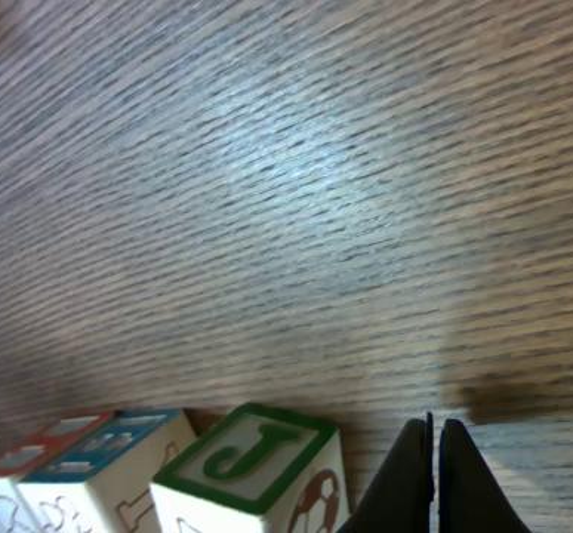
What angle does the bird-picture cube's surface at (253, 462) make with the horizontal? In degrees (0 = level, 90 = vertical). 90°
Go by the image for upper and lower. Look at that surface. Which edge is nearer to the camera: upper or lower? lower
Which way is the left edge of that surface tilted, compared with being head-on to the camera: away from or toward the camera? away
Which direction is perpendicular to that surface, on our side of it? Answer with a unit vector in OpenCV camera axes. (-0.13, -0.95, -0.30)
